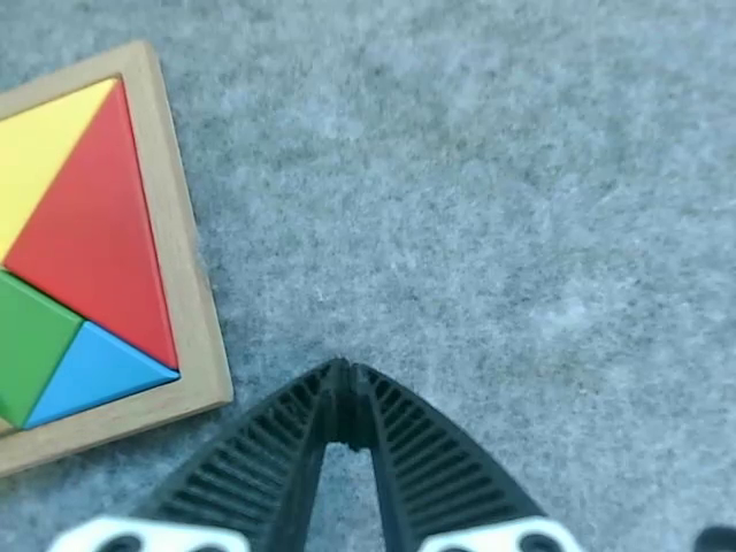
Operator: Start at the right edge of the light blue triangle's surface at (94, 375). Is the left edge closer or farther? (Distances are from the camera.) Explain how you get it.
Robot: Normal (right, down, forward): (-0.16, -0.19, -0.97)
Result: Farther.
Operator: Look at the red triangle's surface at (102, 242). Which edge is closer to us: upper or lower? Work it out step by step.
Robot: Normal (right, down, forward): (-0.16, -0.23, -0.96)
Result: Lower.
